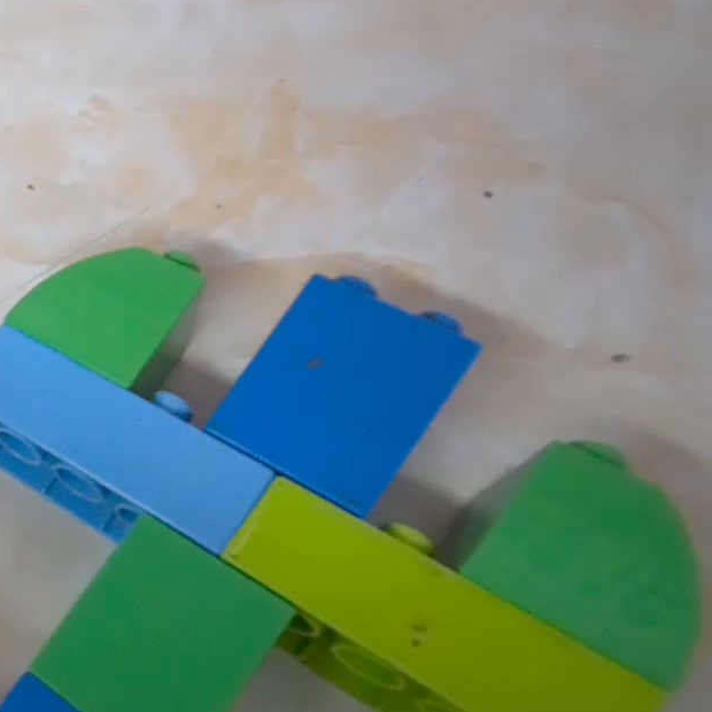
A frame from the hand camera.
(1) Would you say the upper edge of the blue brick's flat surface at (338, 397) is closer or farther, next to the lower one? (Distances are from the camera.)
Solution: farther
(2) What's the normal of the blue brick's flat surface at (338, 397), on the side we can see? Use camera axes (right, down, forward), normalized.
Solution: [0.25, -0.47, -0.85]
